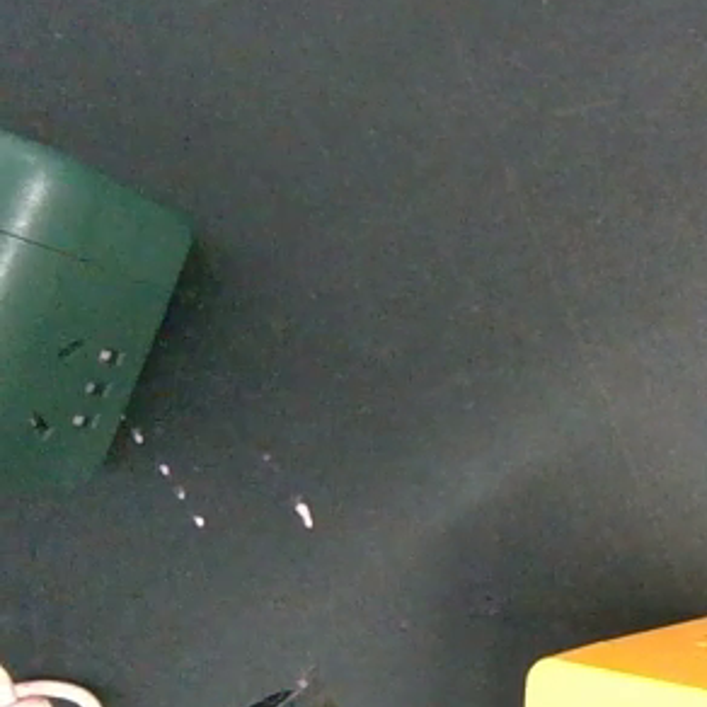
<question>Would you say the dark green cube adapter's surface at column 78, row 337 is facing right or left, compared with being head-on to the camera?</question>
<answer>Right</answer>
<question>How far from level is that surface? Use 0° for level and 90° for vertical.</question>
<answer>89°</answer>
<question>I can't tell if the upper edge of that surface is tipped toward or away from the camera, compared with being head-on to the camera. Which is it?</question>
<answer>Toward</answer>
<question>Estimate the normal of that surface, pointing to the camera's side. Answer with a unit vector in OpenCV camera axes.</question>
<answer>(0.91, 0.35, -0.24)</answer>
